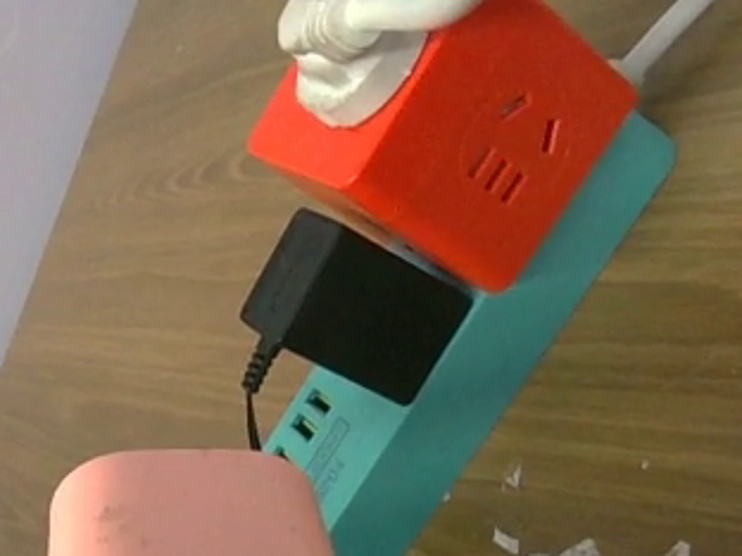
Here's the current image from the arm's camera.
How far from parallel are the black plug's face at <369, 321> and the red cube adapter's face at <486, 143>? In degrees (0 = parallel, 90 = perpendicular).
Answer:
3°
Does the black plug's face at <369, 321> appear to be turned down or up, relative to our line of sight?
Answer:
Down
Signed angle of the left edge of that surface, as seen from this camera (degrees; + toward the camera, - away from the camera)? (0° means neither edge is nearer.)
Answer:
32
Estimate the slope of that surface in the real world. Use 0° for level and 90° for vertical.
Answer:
89°
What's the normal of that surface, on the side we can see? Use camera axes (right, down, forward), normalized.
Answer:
[0.51, 0.26, -0.82]
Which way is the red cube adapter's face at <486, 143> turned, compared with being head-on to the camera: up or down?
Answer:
Down
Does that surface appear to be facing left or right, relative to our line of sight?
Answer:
Right
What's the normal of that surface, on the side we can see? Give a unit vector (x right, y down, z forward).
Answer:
[0.51, 0.31, -0.80]
